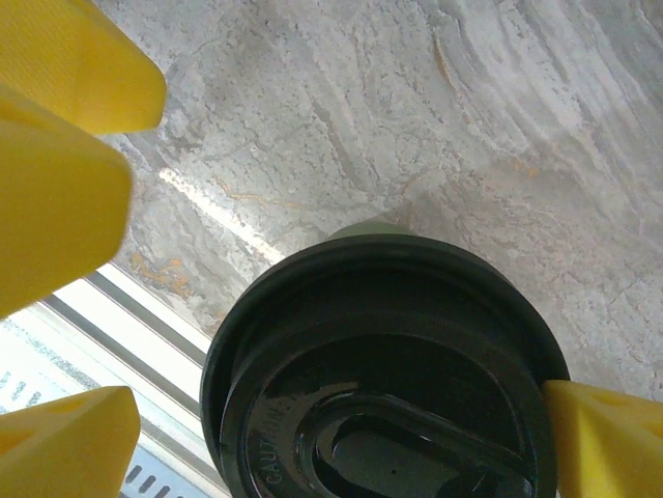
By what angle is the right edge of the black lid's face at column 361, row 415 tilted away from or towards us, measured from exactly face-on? Towards by 4°
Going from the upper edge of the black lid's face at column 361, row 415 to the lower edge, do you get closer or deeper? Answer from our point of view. Deeper
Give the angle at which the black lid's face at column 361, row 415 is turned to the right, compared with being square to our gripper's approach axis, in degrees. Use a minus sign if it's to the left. -7
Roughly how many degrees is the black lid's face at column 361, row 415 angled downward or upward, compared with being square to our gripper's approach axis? Up by 12°
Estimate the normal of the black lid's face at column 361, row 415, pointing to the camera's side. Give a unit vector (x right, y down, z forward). x=-0.12, y=0.23, z=-0.97
